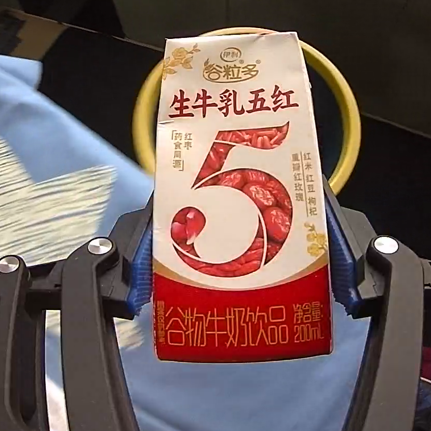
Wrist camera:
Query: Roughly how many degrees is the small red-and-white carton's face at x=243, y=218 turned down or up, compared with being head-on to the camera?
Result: 6 deg up
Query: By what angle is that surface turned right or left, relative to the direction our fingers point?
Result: 5 deg left
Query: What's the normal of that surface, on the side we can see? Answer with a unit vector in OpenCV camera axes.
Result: x=-0.12, y=-0.11, z=-0.99
